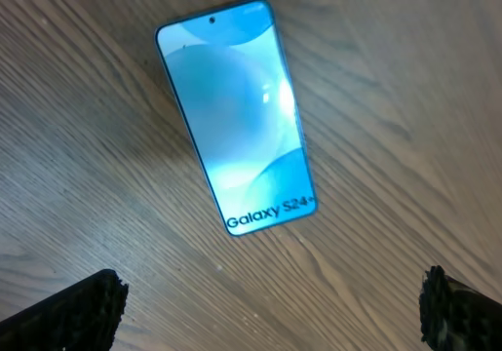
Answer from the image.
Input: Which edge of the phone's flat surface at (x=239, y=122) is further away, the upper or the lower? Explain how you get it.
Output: Normal (right, down, forward): x=0.07, y=0.37, z=-0.93
Result: lower
